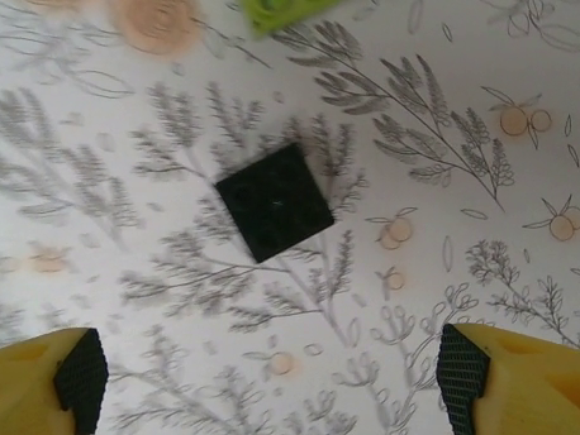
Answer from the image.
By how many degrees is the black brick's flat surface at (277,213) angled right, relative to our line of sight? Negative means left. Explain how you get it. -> Normal (right, down, forward): x=0.04, y=0.27, z=-0.96
Result: 1
